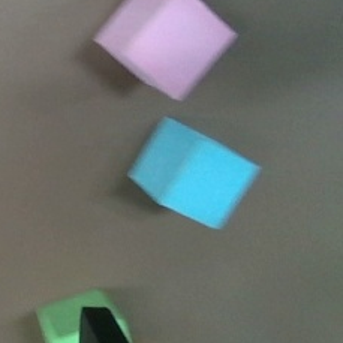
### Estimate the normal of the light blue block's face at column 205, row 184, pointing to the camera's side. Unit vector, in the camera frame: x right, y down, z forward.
[0.43, 0.35, -0.83]

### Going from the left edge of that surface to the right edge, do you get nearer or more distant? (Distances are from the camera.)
more distant

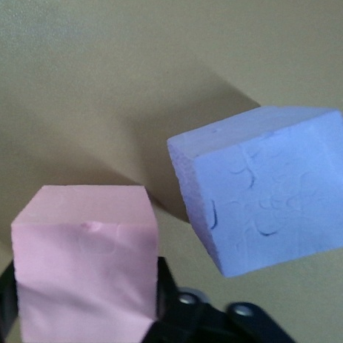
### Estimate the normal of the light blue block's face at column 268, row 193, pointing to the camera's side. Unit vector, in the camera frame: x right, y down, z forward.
[0.18, 0.21, -0.96]

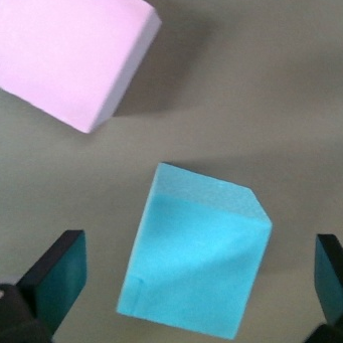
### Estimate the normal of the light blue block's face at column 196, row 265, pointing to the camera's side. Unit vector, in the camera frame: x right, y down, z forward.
[-0.06, 0.24, -0.97]

